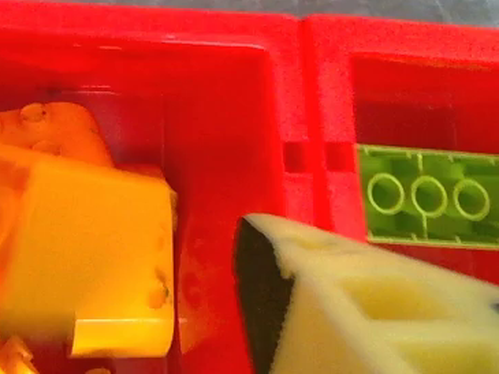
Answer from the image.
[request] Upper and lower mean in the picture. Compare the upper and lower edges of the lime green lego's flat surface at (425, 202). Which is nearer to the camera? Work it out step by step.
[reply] Normal (right, down, forward): (0.43, 0.12, -0.90)
Result: Upper
